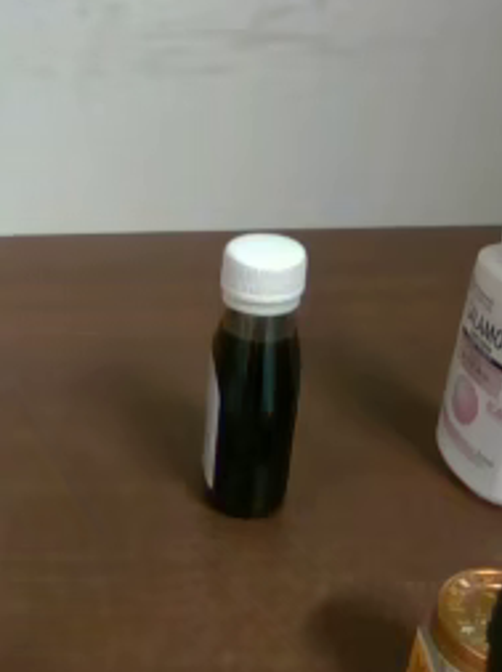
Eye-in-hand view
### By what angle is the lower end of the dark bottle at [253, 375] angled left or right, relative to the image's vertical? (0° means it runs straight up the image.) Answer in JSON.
{"direction": "left", "degrees": 5}

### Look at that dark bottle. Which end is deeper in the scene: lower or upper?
the lower end

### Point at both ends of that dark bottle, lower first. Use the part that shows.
[241, 517] and [265, 234]

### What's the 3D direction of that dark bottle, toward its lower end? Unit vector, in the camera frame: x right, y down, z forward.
[-0.07, 0.89, 0.45]

